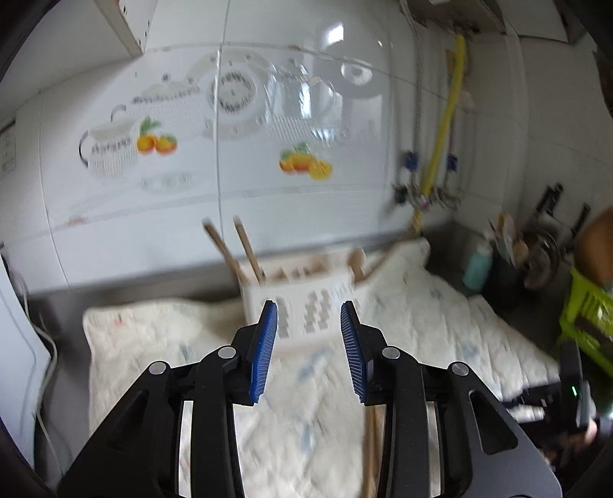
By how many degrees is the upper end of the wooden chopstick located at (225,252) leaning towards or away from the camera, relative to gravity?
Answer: towards by 11°
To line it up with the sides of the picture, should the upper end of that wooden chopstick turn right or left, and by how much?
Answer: turn it right by 33°
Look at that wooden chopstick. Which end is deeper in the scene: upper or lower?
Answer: lower
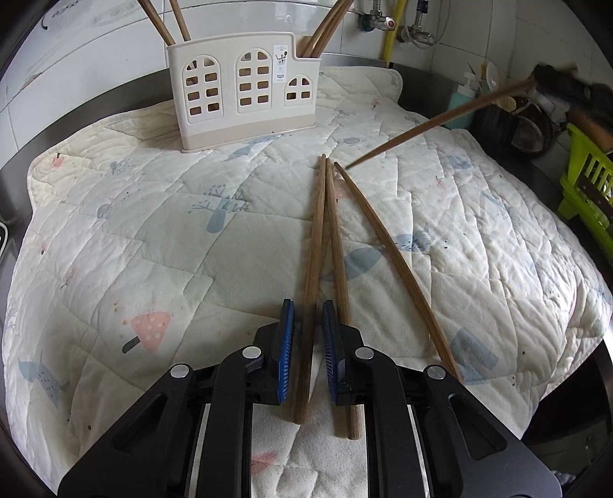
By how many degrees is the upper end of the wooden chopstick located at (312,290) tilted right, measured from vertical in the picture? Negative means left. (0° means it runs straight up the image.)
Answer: 5
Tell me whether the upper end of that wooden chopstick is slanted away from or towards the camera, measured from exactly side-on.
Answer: away
